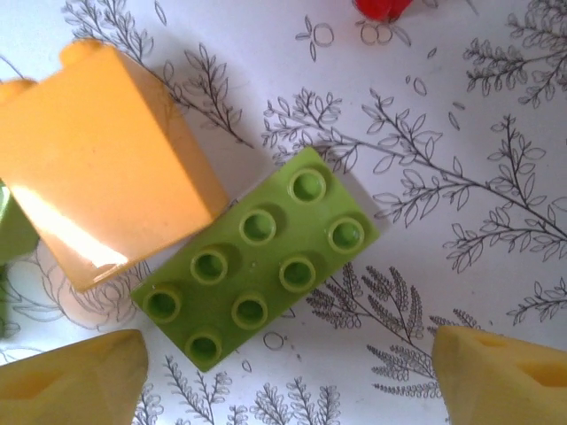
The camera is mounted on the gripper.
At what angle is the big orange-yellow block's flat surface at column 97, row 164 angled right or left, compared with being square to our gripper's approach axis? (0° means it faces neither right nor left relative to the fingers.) 4 degrees right.
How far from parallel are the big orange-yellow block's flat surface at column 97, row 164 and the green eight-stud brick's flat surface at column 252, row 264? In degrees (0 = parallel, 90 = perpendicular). 3 degrees.
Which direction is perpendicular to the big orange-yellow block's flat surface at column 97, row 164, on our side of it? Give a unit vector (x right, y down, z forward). (0.06, 0.16, -0.98)
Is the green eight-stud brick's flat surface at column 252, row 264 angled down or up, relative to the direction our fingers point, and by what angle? 19 degrees up.
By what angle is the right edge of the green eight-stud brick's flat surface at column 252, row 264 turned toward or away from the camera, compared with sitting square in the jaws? 3 degrees away.
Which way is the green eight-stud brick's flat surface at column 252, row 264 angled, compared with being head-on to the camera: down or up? Down.
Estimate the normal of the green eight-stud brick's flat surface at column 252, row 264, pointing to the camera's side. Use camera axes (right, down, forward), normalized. (0.04, 0.11, -0.99)
